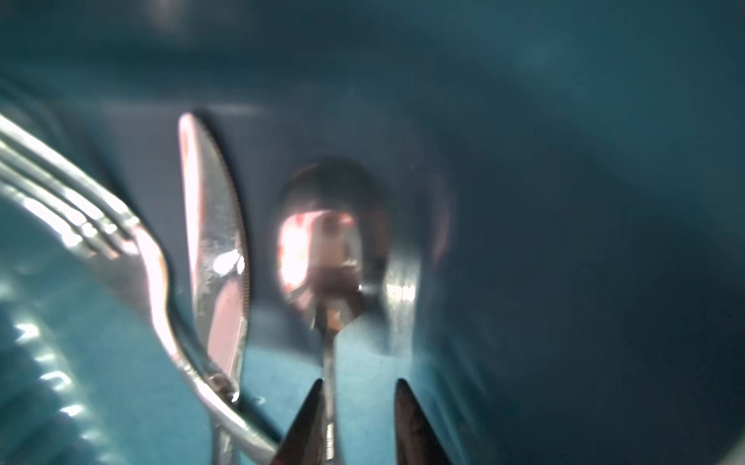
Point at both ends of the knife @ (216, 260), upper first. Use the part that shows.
(201, 114) and (231, 407)
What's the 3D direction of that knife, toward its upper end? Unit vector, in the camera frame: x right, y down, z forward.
(0.13, -0.93, -0.34)
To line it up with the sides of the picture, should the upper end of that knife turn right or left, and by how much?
turn it 6 deg right
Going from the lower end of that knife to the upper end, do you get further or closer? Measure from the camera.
closer
